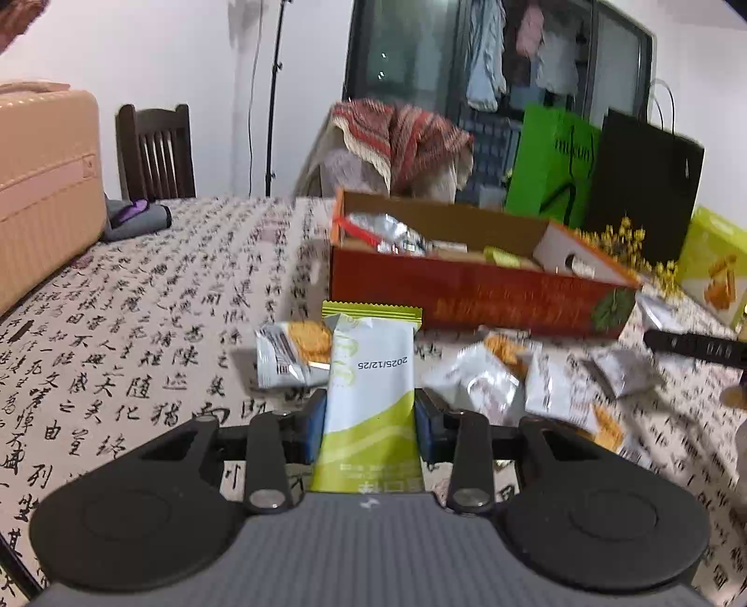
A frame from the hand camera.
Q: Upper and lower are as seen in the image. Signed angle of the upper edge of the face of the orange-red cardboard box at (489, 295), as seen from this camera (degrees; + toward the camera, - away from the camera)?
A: 34
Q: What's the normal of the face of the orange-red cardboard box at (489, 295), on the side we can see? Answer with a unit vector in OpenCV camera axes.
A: (0.05, 0.55, -0.83)
